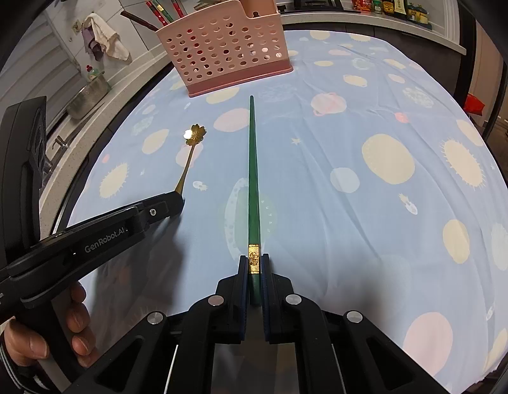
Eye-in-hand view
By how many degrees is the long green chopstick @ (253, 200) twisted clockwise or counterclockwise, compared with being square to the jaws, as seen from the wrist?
2° counterclockwise
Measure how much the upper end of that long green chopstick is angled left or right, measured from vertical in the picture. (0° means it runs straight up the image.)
1° left
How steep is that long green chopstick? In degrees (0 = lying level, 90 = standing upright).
1°
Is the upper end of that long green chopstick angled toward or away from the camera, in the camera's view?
away from the camera
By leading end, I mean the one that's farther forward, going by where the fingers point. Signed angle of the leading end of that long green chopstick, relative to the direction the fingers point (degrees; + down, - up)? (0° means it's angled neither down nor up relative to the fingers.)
-46
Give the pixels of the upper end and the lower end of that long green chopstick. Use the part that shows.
(251, 95) and (255, 306)
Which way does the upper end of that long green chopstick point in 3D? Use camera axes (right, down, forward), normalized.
[-0.02, -0.83, 0.56]
